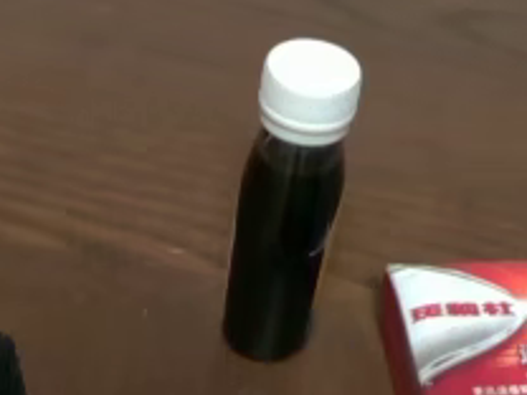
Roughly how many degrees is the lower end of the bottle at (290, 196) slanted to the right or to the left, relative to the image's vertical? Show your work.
Ends: lower (258, 360); upper (320, 41)
Result: 11 degrees left

